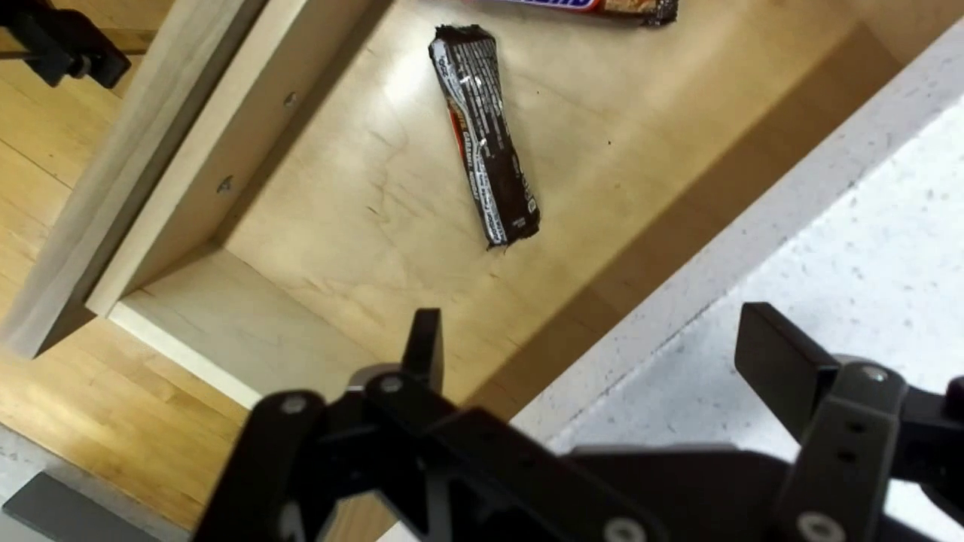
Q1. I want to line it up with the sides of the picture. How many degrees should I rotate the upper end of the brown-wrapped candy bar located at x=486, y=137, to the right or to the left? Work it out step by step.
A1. Ends: upper x=455, y=21; lower x=513, y=243
Result: turn it 15° to the right

